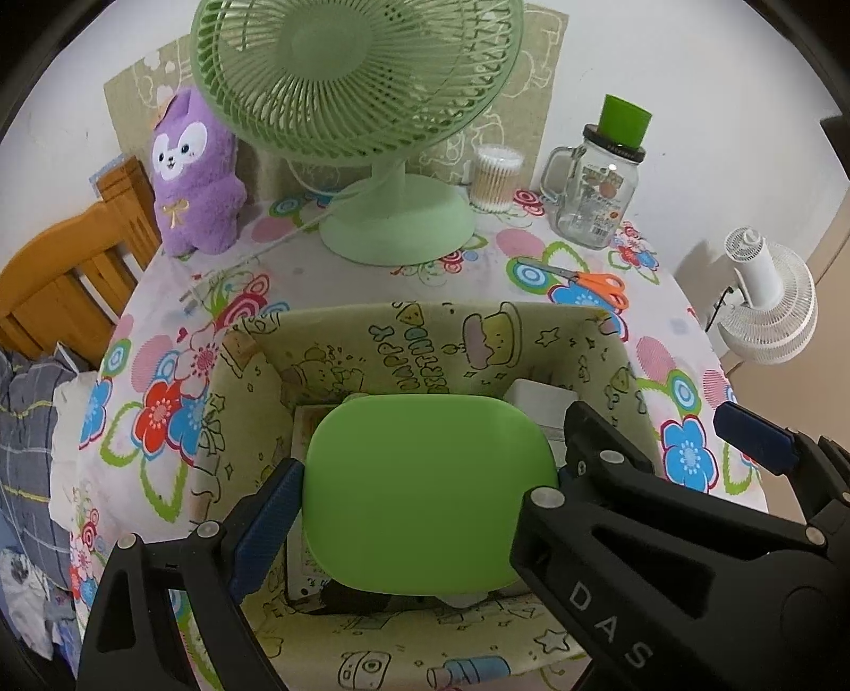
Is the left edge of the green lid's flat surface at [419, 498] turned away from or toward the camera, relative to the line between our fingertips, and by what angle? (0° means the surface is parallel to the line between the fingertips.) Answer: 1 degree away from the camera
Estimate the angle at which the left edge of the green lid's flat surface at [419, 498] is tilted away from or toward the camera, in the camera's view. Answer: 2 degrees away from the camera
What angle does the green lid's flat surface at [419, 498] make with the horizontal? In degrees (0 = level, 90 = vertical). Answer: 8 degrees
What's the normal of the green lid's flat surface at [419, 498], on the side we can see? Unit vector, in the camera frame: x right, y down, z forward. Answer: (-0.02, -0.47, -0.88)
